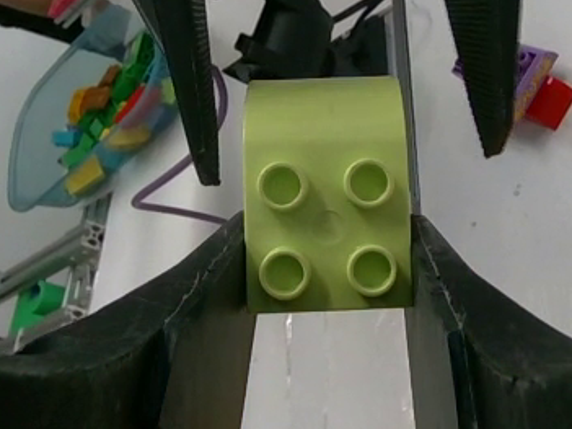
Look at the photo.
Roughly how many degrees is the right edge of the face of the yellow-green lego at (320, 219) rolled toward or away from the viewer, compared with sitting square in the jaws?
Away by 2°.
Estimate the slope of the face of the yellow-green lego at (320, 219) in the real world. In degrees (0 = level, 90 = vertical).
48°.
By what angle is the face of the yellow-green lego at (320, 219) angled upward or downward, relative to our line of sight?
Down by 1°.
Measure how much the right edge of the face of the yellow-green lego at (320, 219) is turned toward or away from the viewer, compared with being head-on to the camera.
Toward by 2°.
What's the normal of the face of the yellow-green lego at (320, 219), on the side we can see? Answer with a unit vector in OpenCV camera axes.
[-0.09, 0.01, -1.00]
